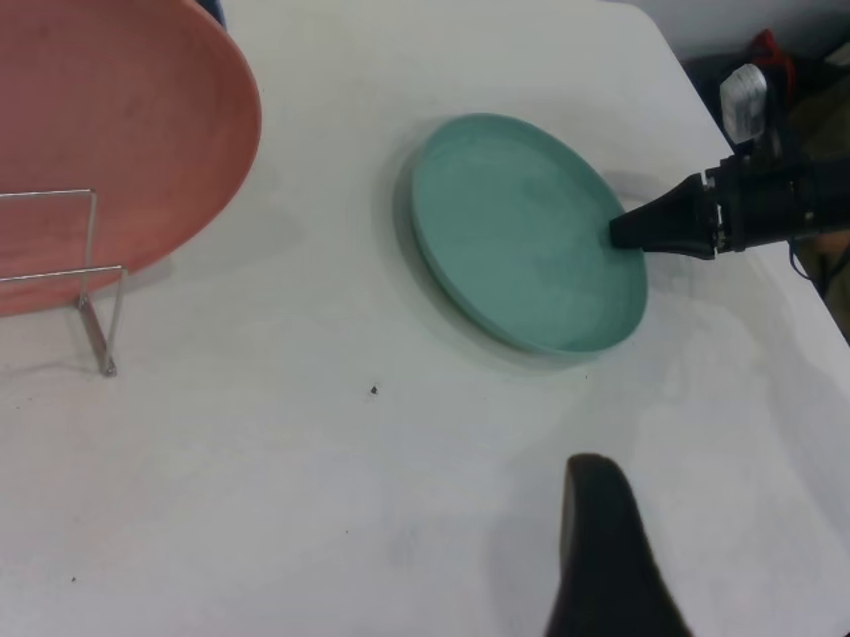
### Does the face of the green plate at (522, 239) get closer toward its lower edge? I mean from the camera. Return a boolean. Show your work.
Normal (right, down, forward): (0.47, -0.44, -0.76)
Result: True

